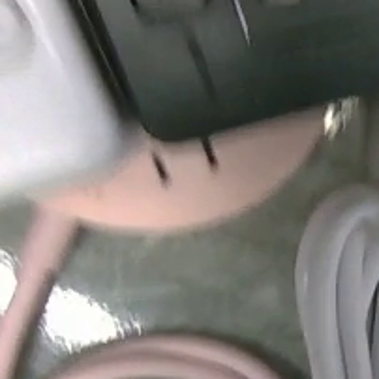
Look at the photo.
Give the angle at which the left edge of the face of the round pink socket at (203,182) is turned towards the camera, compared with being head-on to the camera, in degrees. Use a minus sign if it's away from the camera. -5
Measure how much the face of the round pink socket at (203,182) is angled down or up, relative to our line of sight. 6 degrees down
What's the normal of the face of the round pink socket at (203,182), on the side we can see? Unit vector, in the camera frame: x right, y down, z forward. (-0.11, 0.11, -0.99)
